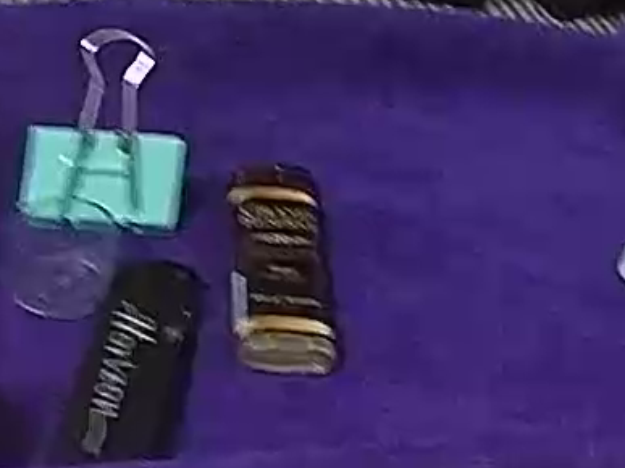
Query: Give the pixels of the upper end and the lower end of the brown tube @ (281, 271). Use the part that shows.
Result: (271, 163) and (292, 380)
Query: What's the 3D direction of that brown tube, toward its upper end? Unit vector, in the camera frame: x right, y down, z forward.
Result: x=-0.08, y=-0.60, z=0.79
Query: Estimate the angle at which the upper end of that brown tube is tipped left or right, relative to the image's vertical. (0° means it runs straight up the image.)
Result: left by 6 deg
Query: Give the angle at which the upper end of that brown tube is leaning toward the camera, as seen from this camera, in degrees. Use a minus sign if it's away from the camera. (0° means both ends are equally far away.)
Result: -51
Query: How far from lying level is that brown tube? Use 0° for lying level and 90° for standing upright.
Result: 2 deg
